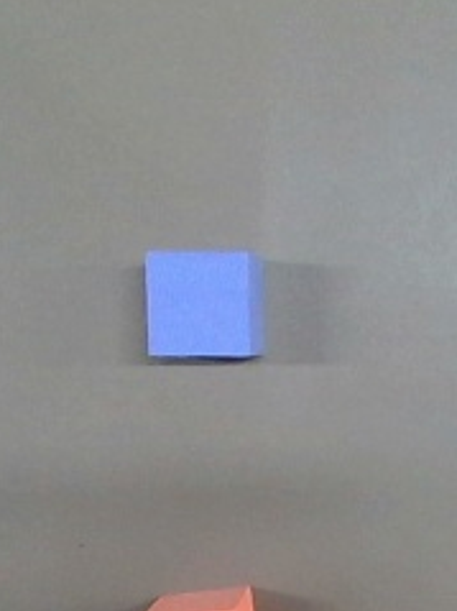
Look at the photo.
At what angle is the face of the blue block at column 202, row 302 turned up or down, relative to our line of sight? up by 1 degree
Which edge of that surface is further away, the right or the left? left
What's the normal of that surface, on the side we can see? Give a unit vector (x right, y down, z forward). x=-0.17, y=-0.01, z=-0.99
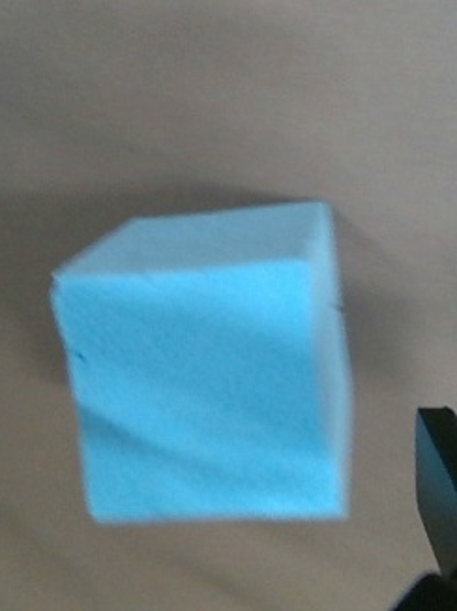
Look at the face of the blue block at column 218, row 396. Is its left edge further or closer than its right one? further
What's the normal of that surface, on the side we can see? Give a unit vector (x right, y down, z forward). x=-0.16, y=0.32, z=-0.93
